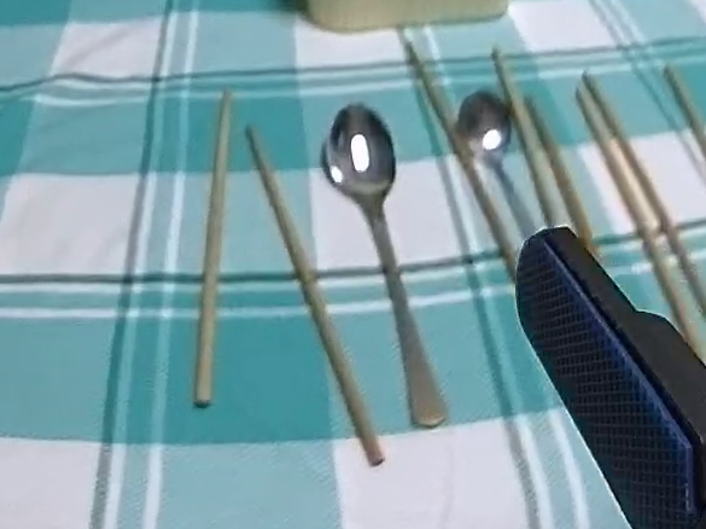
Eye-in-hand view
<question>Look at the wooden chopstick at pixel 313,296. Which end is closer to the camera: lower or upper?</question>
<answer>the lower end</answer>
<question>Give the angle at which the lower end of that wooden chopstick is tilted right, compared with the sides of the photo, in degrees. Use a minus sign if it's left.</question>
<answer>21</answer>
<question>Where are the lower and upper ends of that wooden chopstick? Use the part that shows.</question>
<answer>378,465 and 248,126</answer>
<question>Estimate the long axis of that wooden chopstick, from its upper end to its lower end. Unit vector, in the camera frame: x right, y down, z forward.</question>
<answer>[0.34, 0.74, -0.58]</answer>
